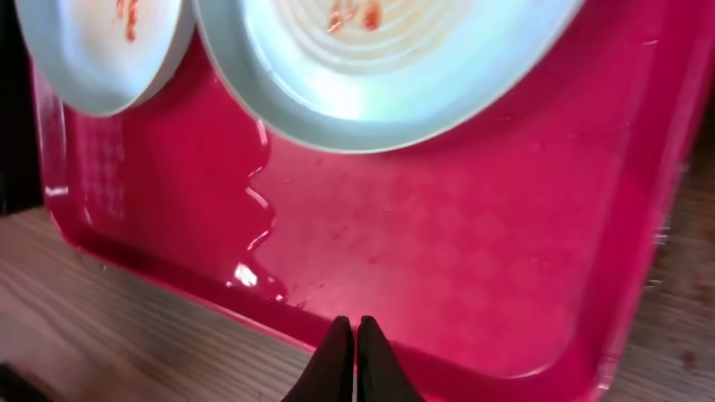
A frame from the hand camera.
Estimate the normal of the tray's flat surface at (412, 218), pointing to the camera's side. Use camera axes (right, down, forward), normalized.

(-0.44, 0.16, -0.88)

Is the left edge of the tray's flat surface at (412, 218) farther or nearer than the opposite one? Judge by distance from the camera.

Farther

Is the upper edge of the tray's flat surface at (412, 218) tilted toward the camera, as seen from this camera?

Yep

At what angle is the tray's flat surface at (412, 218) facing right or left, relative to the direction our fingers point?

Left by 27°

